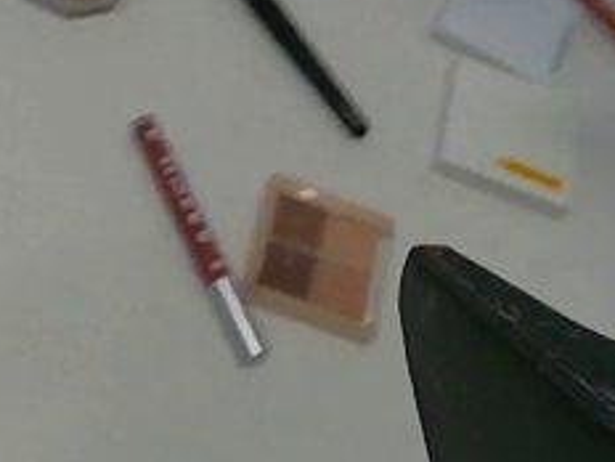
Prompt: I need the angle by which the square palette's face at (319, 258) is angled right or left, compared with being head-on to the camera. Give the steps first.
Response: Normal (right, down, forward): (0.36, -0.42, -0.83)
Result: right by 24 degrees

